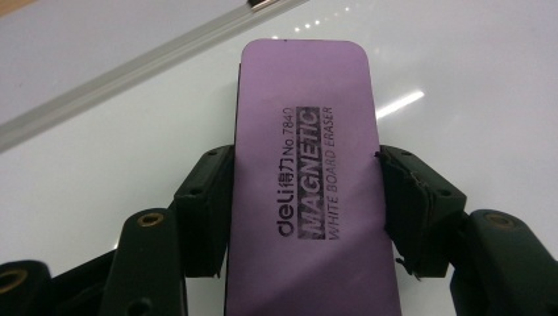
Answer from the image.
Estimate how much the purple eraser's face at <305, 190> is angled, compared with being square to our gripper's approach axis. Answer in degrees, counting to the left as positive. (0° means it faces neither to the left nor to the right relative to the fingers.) -2
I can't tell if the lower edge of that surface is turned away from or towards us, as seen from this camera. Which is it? towards us
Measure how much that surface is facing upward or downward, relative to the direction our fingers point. 39 deg upward
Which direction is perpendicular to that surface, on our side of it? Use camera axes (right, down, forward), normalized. x=0.03, y=-0.37, z=-0.93
